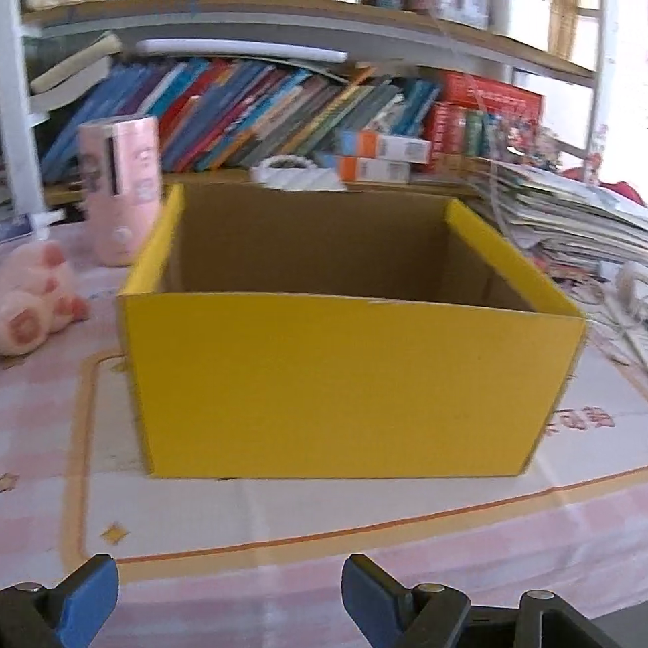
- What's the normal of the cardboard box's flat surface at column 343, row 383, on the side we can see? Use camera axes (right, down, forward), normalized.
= [0.14, 0.50, -0.85]
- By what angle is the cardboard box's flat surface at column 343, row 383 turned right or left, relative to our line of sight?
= Right by 12 deg.
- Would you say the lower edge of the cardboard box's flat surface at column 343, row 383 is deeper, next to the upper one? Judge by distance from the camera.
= Yep.
